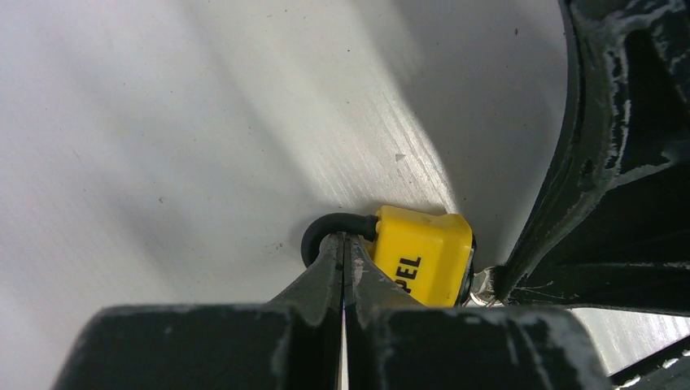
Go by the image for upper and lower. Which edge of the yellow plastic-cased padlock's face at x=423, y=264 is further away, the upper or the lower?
lower
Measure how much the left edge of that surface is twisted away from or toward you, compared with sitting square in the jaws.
away by 3 degrees
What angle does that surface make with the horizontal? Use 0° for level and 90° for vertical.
6 degrees
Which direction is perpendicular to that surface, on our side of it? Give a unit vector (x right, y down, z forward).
[-0.07, 0.20, -0.98]
